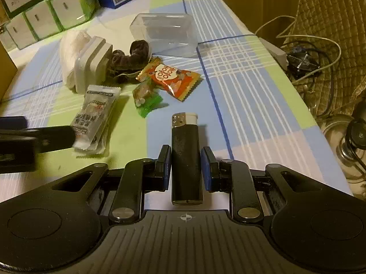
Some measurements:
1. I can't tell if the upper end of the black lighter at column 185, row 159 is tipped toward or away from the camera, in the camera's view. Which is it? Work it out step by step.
Ends: upper column 183, row 112; lower column 188, row 204
Axis, lower to upper (right, down, forward): (-0.03, -0.80, 0.60)
Result: away from the camera
